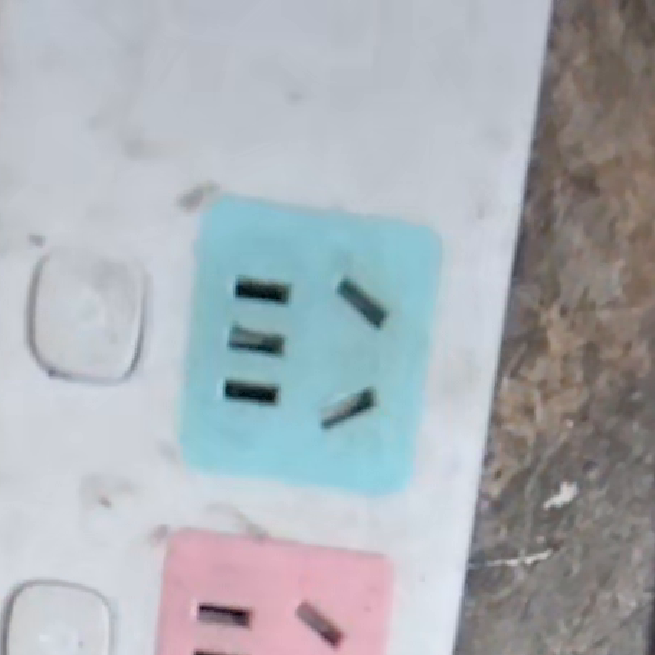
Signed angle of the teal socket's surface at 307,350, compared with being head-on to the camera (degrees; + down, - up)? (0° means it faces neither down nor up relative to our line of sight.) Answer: -17
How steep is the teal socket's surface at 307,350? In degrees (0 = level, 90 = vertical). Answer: 0 degrees.
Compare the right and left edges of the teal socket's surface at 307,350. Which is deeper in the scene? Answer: The right edge.
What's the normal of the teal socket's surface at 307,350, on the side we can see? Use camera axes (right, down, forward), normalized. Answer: x=0.23, y=-0.31, z=-0.92
